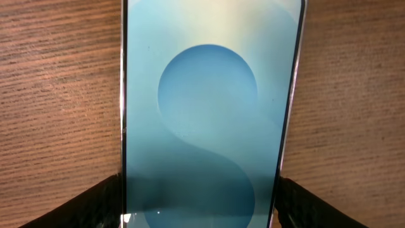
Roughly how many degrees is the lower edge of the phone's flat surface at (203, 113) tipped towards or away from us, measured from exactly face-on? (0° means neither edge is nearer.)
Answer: 10° away
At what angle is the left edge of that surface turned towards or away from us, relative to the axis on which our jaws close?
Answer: 4° towards
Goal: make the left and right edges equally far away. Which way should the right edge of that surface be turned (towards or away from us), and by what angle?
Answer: Turn it 4° towards us
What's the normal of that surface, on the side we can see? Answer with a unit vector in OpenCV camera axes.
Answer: (0.07, 0.17, -0.98)
